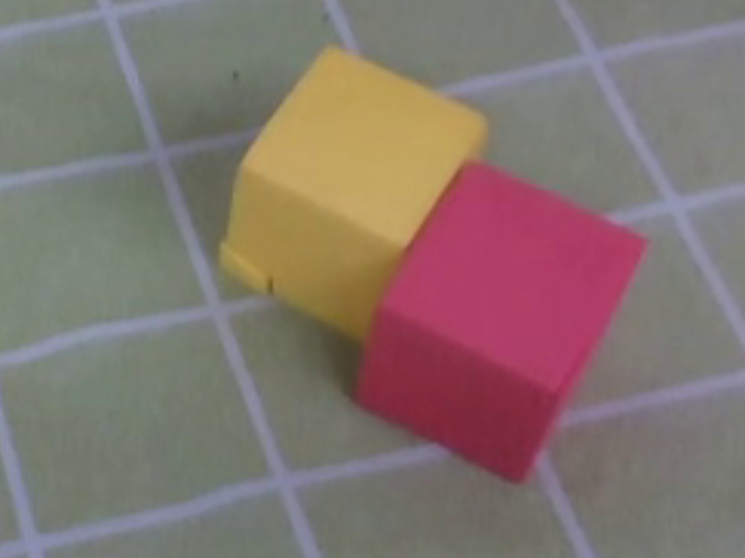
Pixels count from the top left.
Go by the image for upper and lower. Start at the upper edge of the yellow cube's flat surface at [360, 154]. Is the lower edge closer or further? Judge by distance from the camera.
Closer
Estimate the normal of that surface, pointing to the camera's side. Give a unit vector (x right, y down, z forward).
x=0.12, y=-0.53, z=-0.84
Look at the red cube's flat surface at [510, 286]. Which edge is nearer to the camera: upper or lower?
The lower edge
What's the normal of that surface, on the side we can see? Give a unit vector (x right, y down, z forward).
x=0.14, y=-0.53, z=-0.84
